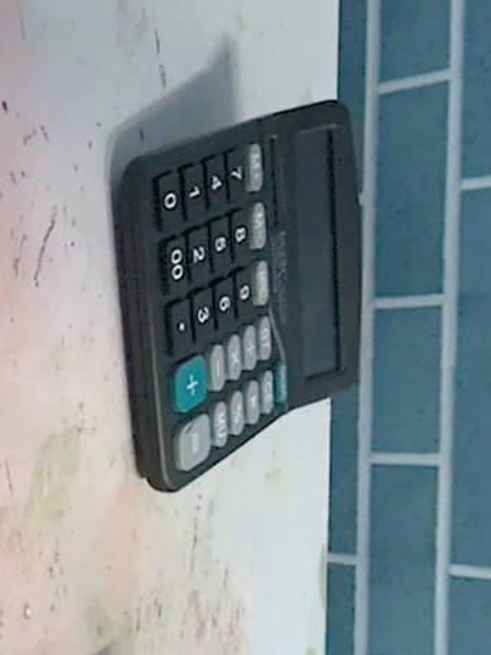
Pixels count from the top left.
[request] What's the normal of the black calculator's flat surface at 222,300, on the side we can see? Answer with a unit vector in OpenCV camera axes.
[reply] (0.91, 0.02, -0.41)
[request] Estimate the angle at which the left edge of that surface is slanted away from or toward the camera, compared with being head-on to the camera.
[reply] toward by 64°
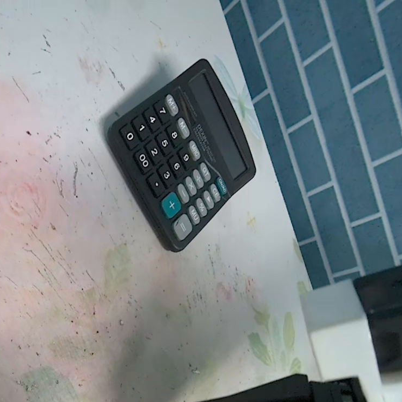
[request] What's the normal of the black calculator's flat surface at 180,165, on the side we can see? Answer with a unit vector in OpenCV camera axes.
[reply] (0.74, -0.31, -0.60)
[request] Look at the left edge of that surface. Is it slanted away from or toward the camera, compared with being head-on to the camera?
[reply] toward
